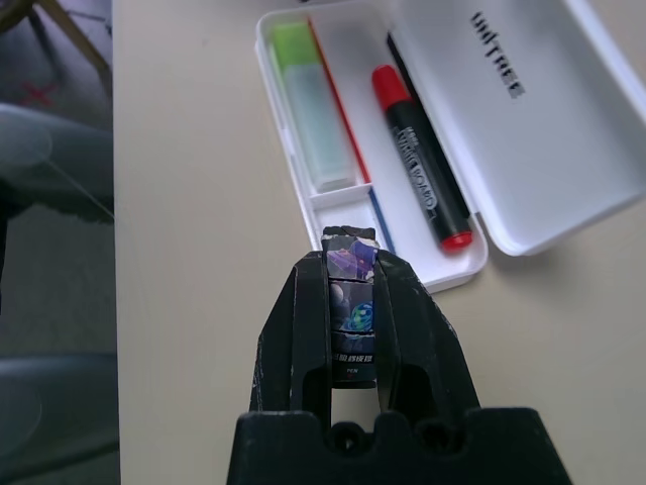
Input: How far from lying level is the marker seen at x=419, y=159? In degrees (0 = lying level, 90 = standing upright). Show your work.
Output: Ends: upper x=380, y=65; lower x=457, y=250
Axis, lower to upper (right, down, forward): (-0.26, -0.90, 0.34)
Up: (0.07, -0.36, -0.93)
Result: 1°
